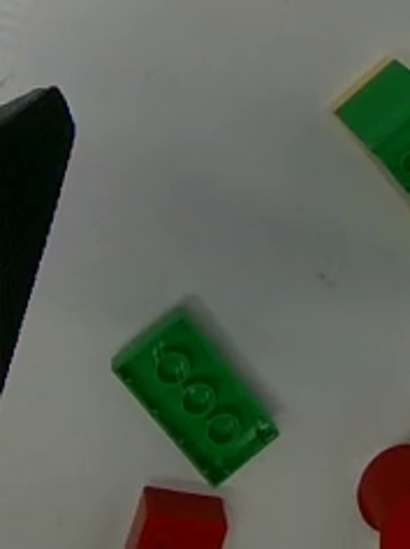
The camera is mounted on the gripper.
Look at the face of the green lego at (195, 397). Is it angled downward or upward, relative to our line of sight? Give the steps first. Normal (right, down, forward): (0.18, 0.30, -0.94)
Result: down
